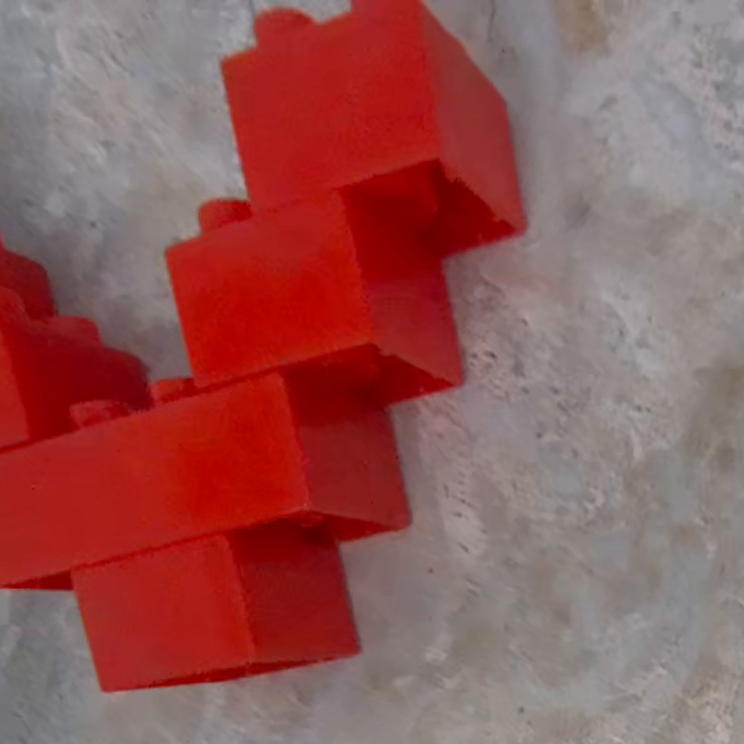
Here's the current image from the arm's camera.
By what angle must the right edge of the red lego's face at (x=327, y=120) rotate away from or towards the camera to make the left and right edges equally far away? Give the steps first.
Normal (right, down, forward): x=-0.51, y=-0.16, z=-0.84
Result: turn it 33° away from the camera
